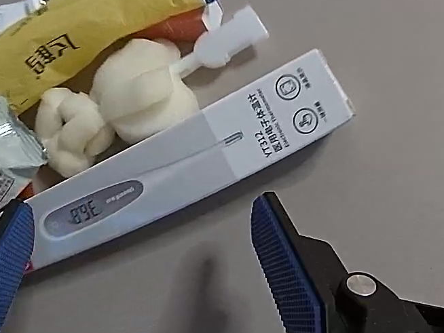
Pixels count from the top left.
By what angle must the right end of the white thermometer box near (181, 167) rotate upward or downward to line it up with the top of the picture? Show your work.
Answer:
Ends: right (338, 81); left (19, 243)
Result: turn it 27 deg downward
